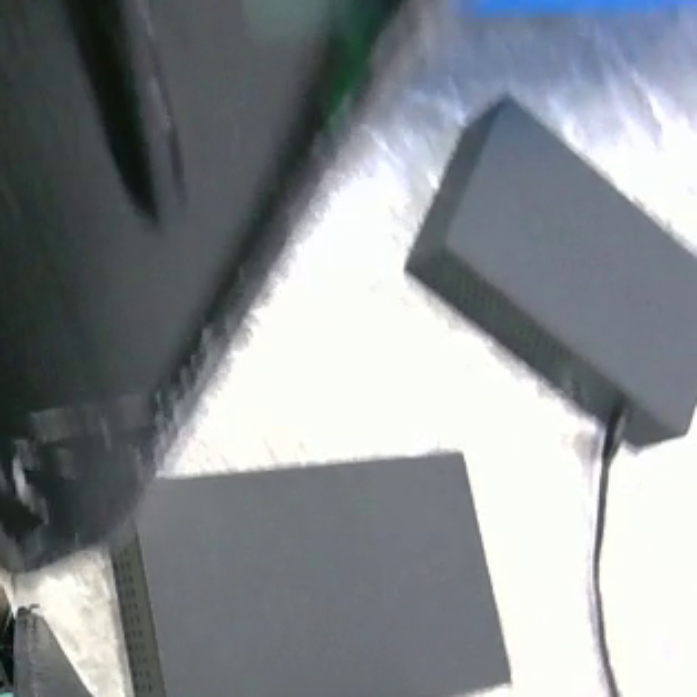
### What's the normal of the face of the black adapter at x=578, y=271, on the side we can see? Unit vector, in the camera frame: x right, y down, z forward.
(0.61, -0.32, -0.73)

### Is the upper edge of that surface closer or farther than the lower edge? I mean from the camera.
Farther.

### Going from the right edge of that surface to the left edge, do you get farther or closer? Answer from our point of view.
Closer.

